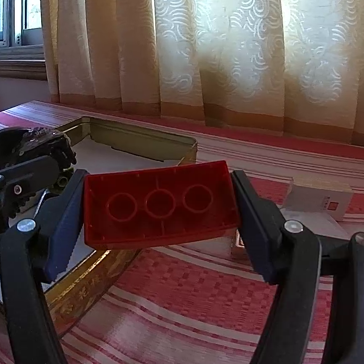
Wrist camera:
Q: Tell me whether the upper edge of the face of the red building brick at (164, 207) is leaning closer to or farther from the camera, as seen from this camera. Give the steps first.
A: Normal (right, down, forward): [0.04, -0.31, -0.95]
Result: Farther
